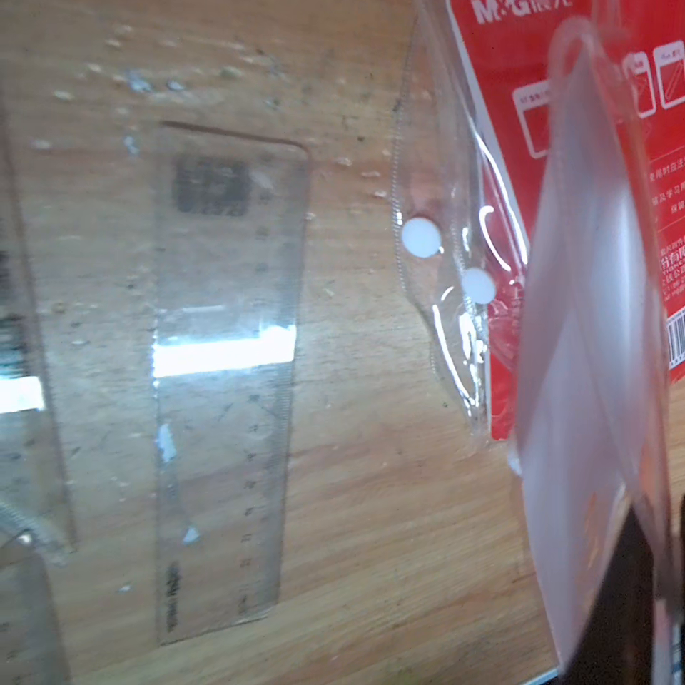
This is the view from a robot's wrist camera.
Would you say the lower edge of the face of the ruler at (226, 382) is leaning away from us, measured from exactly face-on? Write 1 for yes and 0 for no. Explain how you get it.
Normal (right, down, forward): [0.00, 0.50, -0.87]
Result: 1
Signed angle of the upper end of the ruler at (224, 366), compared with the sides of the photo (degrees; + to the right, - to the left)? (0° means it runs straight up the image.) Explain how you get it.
Ends: upper (228, 131); lower (220, 632)
Result: 1
